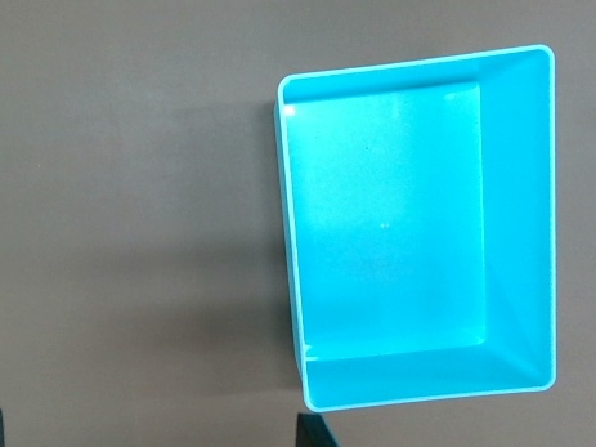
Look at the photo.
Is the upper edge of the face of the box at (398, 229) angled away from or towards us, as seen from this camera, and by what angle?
towards us by 6 deg

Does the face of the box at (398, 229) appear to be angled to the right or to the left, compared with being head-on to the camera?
to the right

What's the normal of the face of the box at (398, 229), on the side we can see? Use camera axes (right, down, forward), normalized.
(0.18, 0.08, -0.98)

